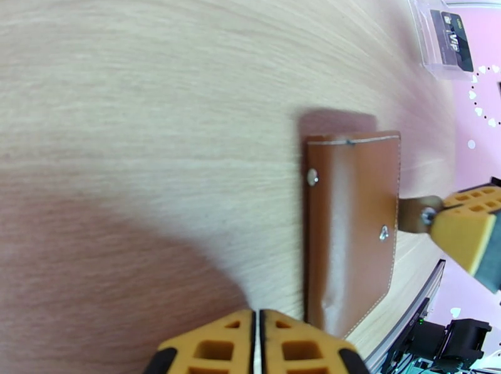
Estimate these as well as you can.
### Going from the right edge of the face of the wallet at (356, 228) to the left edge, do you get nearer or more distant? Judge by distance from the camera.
Nearer

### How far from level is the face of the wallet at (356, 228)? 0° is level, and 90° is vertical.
2 degrees

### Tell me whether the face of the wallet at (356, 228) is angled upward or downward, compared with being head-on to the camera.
Downward

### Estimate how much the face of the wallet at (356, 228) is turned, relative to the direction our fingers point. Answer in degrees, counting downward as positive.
-19

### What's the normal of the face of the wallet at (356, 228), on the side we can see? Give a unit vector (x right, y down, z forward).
x=0.60, y=0.11, z=-0.79

